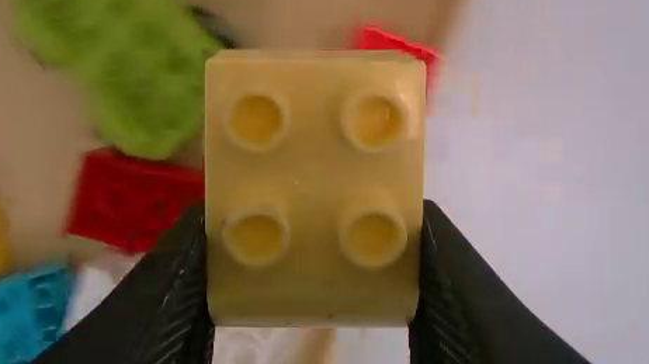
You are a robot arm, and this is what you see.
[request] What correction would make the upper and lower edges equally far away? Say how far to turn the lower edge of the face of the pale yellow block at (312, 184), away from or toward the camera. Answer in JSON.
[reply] {"turn": "toward", "degrees": 16}
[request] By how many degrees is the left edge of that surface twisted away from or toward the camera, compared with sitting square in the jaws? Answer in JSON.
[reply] {"direction": "away", "degrees": 1}
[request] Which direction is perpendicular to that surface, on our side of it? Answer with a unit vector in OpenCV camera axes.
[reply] x=0.01, y=0.27, z=-0.96
